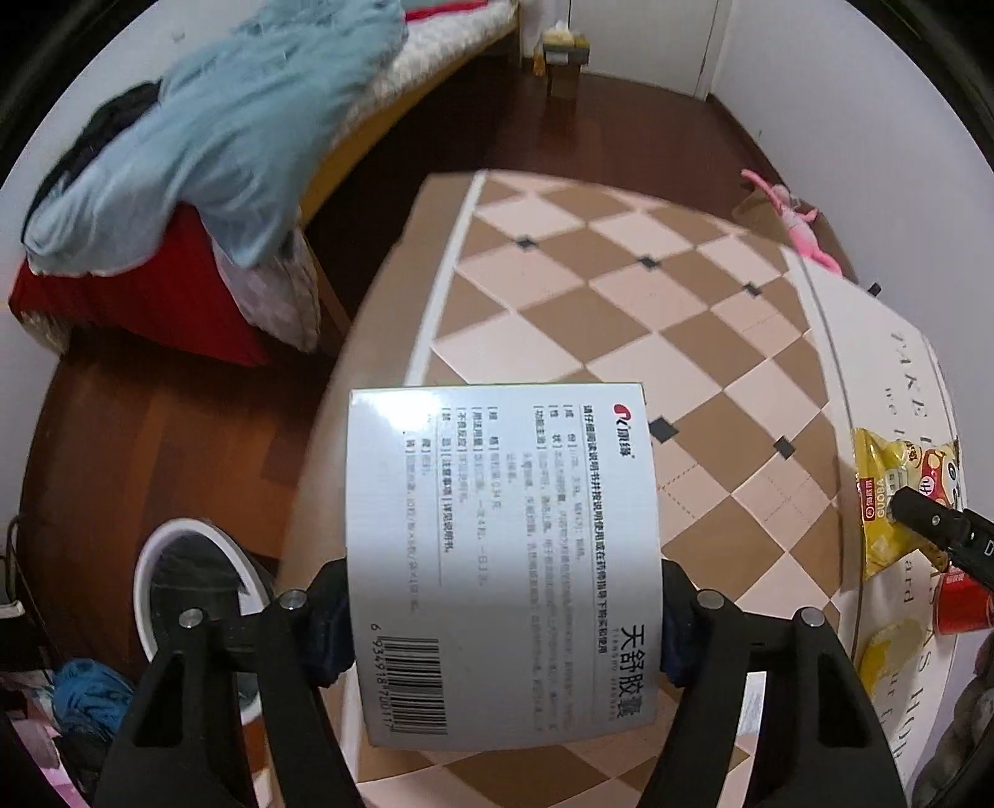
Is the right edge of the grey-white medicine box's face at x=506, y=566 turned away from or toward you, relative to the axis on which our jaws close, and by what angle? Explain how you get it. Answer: Normal (right, down, forward): x=0.04, y=-0.38, z=-0.92
Line between the fingertips: x=1.00, y=0.01, z=0.00
Result: 2° away from me.
